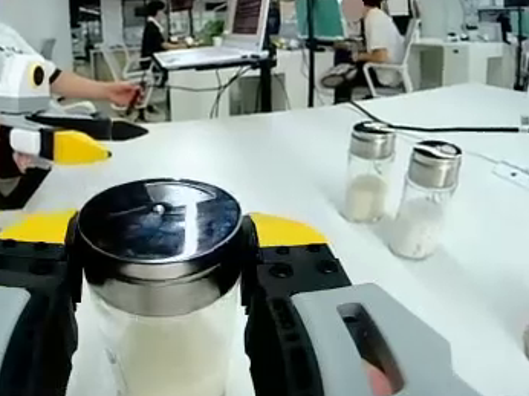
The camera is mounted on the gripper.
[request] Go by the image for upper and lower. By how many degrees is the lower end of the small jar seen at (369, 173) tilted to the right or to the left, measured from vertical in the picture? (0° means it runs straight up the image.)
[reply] 7° left
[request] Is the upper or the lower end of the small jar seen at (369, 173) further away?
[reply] Lower
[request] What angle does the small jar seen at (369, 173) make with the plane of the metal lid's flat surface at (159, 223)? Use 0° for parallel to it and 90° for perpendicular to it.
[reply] 79°
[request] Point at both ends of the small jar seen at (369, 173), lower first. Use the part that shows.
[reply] (361, 223) and (373, 123)
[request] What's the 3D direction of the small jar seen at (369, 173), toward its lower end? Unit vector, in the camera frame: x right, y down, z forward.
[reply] [-0.01, 0.90, 0.43]
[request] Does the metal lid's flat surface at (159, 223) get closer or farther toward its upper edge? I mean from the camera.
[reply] Farther
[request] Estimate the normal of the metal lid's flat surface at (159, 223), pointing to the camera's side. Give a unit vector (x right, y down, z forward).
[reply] [0.13, -0.81, -0.57]
